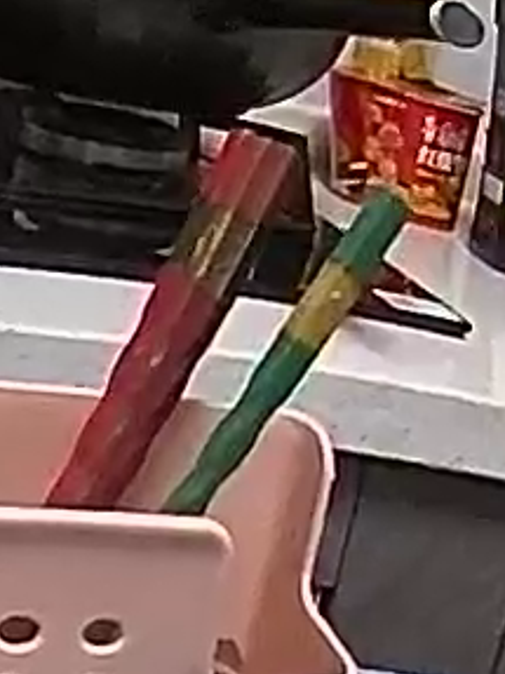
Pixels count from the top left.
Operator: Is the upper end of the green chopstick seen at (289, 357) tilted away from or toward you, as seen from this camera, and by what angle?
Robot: 0°
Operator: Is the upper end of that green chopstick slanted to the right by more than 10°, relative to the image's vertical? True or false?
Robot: true
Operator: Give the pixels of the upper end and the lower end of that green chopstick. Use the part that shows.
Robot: (398, 193) and (173, 520)
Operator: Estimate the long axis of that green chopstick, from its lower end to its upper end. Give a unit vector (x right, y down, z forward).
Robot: (0.60, -0.80, 0.00)
